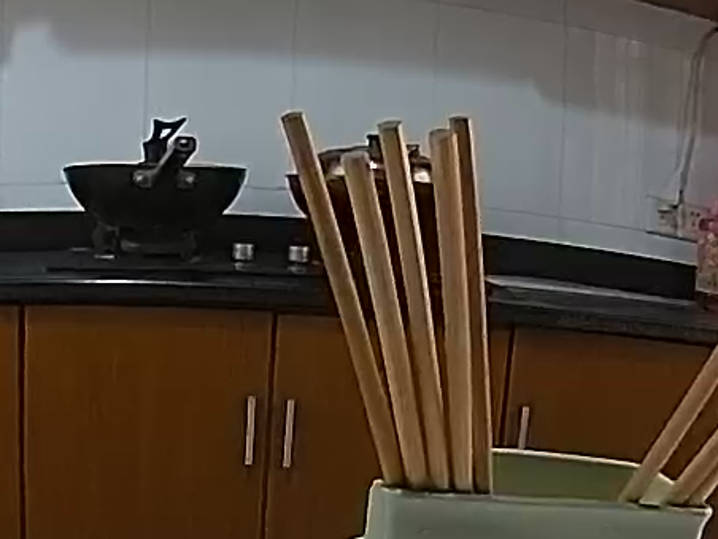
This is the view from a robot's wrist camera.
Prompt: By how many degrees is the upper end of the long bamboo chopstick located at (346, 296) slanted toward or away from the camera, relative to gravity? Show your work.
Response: Ends: upper (290, 111); lower (396, 484)
Axis, lower to upper (right, down, forward): (-0.24, -0.92, -0.31)
Up: (0.09, -0.99, -0.04)
Result: 16 deg toward

